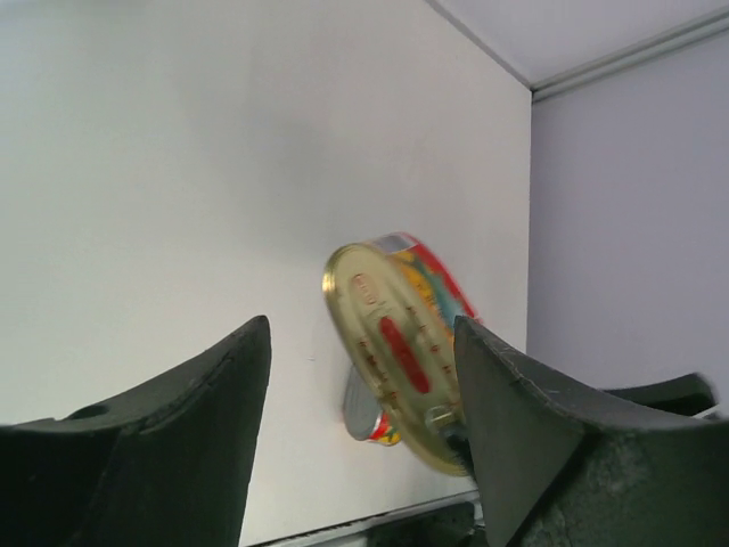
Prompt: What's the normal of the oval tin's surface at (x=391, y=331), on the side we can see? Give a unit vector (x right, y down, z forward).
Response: [-0.60, 0.21, -0.77]

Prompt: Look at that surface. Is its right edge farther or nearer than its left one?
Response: Nearer

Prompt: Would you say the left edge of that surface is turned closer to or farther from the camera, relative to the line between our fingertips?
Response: Farther

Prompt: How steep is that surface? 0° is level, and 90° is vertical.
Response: 80°

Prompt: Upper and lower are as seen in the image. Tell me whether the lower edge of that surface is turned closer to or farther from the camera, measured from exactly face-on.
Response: Farther

